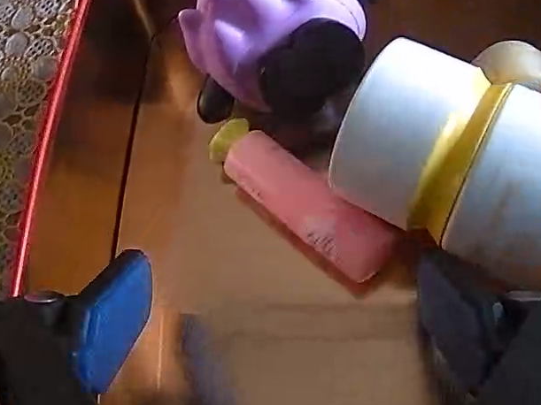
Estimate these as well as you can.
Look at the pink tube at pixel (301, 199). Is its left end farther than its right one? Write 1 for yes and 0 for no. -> 1
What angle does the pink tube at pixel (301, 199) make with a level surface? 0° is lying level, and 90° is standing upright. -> 3 degrees
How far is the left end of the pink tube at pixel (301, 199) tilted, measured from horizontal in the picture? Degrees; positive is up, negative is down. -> 39
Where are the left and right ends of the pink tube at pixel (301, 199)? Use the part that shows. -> (219, 132) and (384, 266)
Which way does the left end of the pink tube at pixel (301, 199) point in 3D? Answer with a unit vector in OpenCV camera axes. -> (-0.71, -0.60, 0.37)
